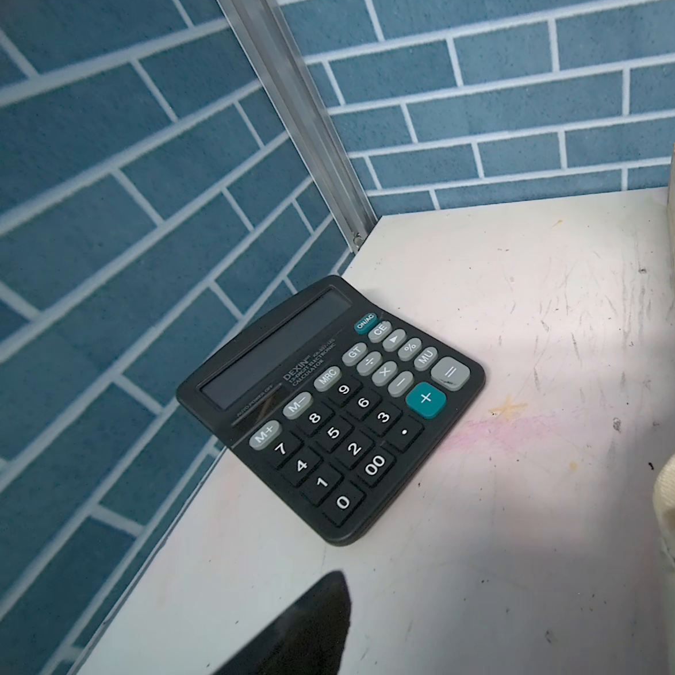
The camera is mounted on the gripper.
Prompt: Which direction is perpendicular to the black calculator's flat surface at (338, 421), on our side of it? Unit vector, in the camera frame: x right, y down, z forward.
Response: x=-0.33, y=-0.70, z=-0.64

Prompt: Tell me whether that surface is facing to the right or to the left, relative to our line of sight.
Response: left

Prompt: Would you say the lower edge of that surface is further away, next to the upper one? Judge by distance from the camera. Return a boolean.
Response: false

